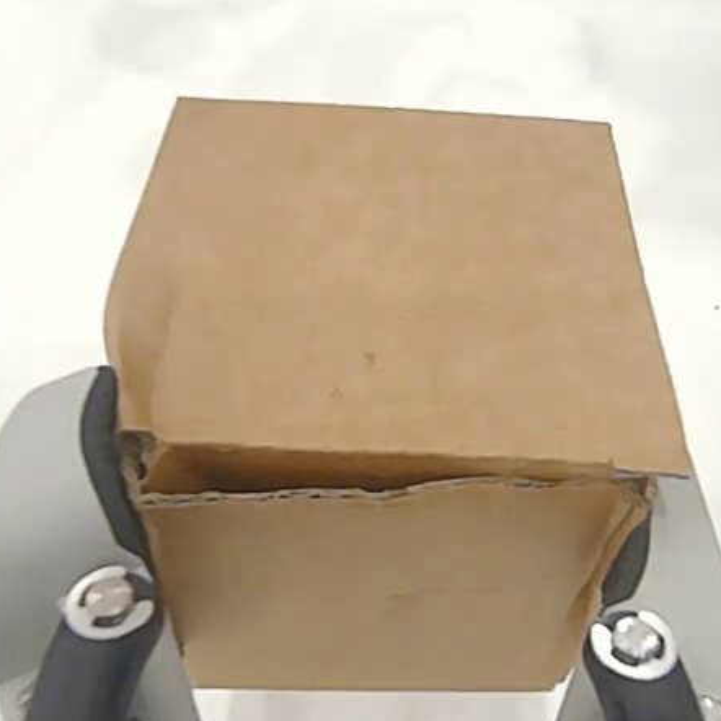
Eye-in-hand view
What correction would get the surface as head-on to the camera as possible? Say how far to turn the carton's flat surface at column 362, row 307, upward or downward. Turn it 43 degrees down.
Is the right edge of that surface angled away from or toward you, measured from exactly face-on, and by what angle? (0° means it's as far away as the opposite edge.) 1 degree away.
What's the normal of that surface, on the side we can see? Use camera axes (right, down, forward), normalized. (0.01, -0.63, -0.77)
